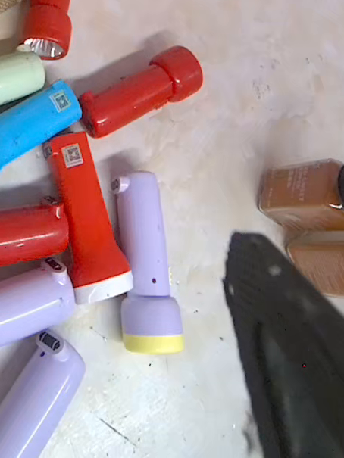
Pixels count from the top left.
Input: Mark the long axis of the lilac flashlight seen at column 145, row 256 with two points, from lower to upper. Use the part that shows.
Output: column 154, row 353 and column 137, row 172
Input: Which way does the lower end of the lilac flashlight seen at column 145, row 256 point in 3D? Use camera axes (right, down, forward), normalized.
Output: (0.07, 0.99, -0.10)
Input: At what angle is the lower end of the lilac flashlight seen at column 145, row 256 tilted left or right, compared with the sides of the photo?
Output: 5° right
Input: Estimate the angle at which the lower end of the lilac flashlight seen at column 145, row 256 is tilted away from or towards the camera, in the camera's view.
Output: 4° towards
